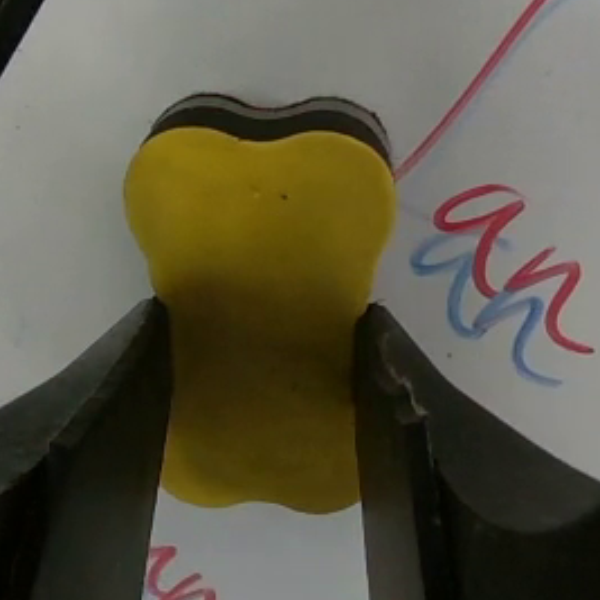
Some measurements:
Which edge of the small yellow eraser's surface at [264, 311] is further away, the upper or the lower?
The lower edge

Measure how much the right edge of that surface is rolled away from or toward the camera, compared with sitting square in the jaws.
3 deg toward the camera

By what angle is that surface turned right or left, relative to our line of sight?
6 deg left

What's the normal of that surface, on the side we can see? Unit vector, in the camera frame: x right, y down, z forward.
[-0.06, 0.51, -0.86]

